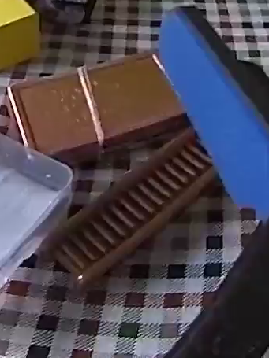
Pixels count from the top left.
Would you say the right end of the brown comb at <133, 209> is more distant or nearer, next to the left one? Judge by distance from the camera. more distant
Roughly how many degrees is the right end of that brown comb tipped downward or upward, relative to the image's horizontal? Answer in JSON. {"direction": "up", "degrees": 38}
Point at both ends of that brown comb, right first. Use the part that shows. <208, 144> and <52, 267>
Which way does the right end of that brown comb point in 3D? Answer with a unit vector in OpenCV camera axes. x=0.69, y=-0.56, z=0.45
